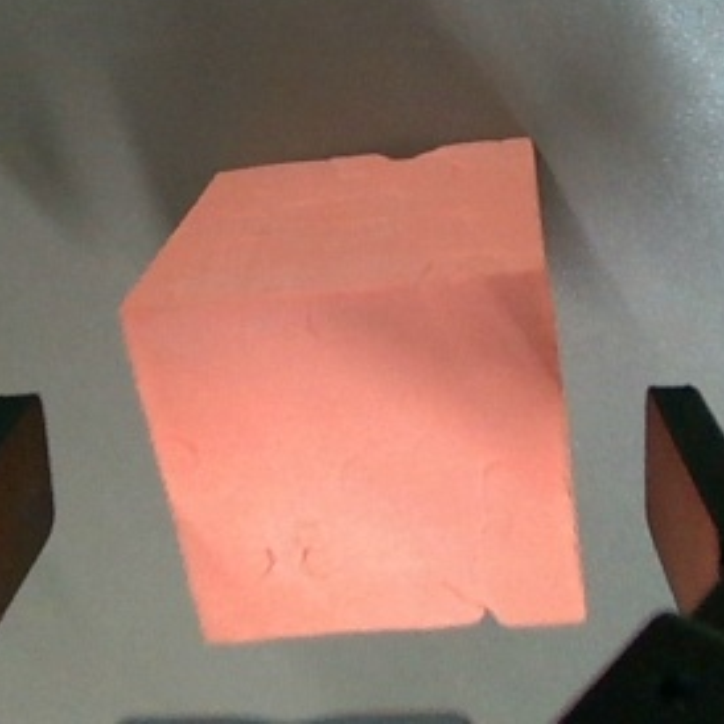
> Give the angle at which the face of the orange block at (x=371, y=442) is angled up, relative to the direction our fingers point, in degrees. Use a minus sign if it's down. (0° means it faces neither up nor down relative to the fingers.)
-5
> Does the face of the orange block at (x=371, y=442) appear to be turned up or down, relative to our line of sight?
Down
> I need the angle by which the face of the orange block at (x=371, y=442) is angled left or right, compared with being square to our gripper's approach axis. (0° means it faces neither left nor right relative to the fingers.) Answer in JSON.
{"direction": "left", "degrees": 6}
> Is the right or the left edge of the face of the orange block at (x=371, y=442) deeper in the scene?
Left
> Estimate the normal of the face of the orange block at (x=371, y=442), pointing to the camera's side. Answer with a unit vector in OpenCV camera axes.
x=-0.15, y=0.44, z=-0.89
